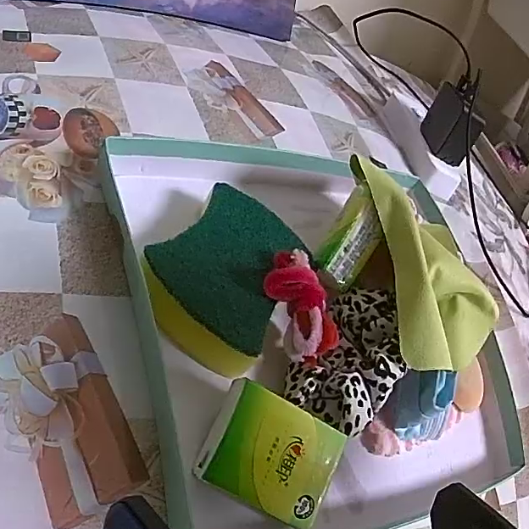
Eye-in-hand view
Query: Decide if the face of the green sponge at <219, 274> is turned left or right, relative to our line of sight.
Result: right
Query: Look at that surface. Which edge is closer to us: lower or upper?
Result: lower
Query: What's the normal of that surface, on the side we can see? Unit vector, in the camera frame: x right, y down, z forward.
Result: (0.46, -0.57, -0.68)
